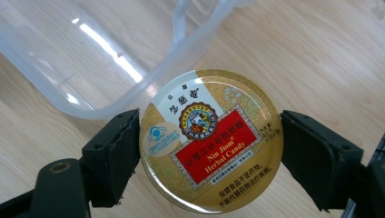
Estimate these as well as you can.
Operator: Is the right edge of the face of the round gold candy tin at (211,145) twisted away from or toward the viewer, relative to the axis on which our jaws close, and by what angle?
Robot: away by 3 degrees
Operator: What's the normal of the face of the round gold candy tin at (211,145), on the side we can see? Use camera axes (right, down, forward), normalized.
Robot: [0.06, -0.05, -1.00]
